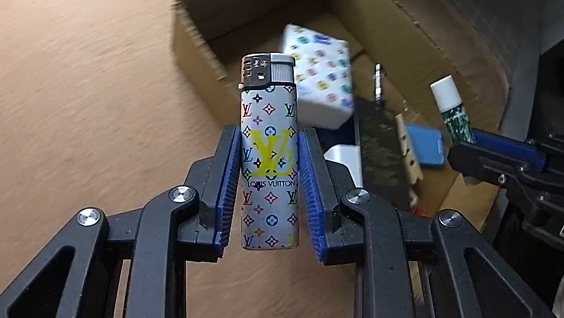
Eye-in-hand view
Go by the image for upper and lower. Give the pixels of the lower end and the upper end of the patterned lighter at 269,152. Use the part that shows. 273,249 and 266,53
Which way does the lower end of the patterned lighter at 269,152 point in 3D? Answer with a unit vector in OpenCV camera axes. [0.04, 1.00, -0.07]
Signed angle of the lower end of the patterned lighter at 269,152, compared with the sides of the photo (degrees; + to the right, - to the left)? 2
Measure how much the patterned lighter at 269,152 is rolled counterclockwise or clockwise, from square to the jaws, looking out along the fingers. counterclockwise by 2 degrees
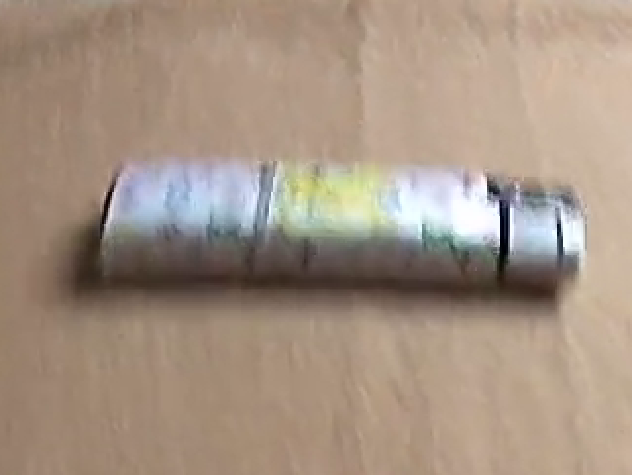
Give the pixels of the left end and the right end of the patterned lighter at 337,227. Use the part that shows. 89,225 and 585,247
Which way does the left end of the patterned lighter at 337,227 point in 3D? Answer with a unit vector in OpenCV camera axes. [-1.00, -0.08, 0.01]
